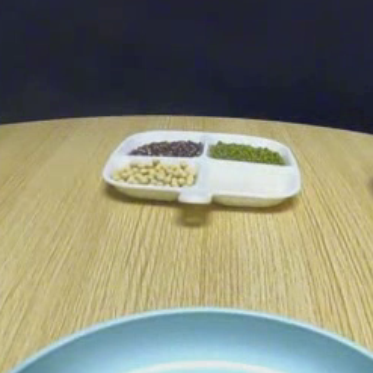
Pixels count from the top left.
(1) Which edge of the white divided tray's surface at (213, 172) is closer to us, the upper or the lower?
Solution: Lower
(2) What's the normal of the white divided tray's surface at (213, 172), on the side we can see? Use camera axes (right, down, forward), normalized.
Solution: [0.01, -0.92, -0.40]
